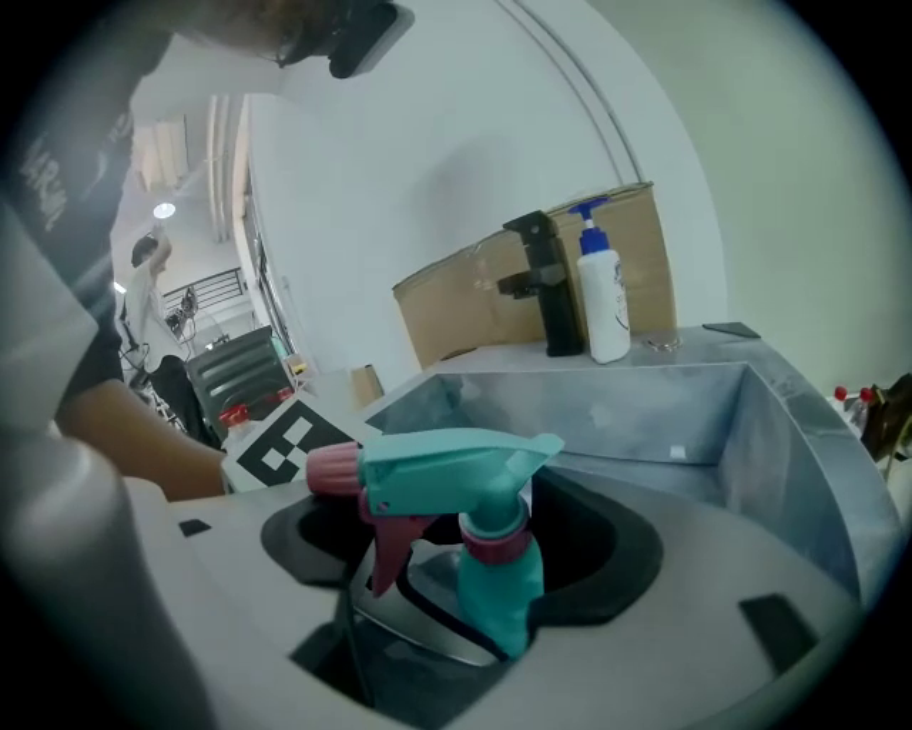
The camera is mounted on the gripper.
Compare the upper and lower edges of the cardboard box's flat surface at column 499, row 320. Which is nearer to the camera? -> upper
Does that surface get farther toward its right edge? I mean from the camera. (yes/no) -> no
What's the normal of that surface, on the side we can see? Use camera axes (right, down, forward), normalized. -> x=-0.65, y=0.35, z=-0.68
